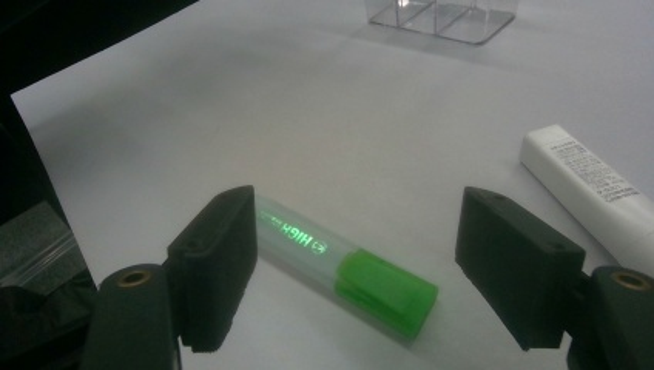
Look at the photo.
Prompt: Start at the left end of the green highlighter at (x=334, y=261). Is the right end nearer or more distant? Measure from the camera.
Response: Nearer.

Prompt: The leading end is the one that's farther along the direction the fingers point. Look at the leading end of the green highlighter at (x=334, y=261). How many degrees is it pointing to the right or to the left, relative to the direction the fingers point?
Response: To the left by 49°.

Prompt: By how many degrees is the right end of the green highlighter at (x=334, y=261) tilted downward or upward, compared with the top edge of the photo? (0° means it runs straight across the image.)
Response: Downward by 30°.

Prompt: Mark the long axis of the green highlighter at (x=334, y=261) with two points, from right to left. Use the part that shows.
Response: (x=427, y=315) and (x=247, y=211)

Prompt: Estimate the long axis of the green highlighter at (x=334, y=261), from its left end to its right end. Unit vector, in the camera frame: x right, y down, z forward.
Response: [0.76, 0.32, -0.57]

